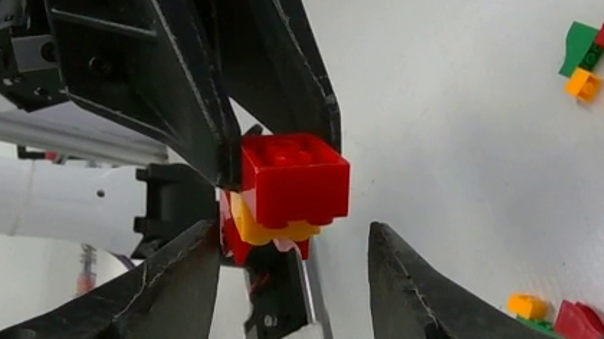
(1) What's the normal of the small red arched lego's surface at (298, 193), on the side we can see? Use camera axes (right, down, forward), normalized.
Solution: x=0.04, y=0.26, z=-0.96
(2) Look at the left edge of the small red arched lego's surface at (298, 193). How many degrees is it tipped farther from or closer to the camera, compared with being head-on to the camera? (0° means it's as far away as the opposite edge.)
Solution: 2 deg closer
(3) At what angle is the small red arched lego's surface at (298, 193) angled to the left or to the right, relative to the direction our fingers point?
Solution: 5 deg right
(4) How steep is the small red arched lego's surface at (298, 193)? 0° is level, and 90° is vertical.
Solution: 64 deg
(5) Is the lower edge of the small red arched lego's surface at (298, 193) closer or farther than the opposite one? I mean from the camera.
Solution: farther
